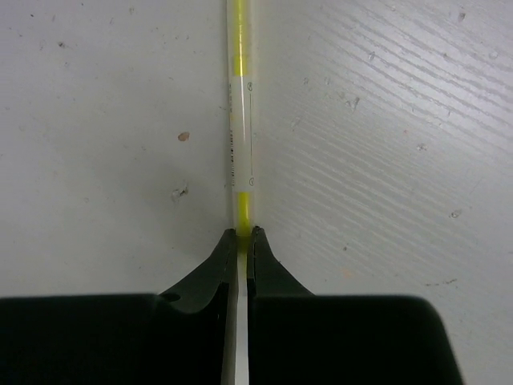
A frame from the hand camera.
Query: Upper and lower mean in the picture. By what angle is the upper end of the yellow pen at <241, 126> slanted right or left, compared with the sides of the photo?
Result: 1 deg left
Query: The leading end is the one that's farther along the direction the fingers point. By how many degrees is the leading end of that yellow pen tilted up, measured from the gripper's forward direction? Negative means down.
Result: 52
